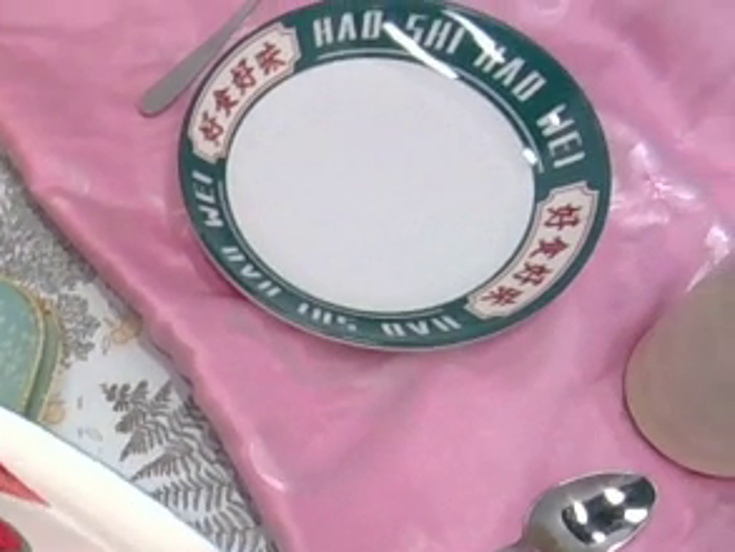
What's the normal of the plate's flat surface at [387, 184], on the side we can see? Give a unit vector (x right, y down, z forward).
x=0.29, y=-0.53, z=-0.80
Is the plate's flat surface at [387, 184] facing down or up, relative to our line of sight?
up
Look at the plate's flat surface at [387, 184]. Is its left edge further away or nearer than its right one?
nearer
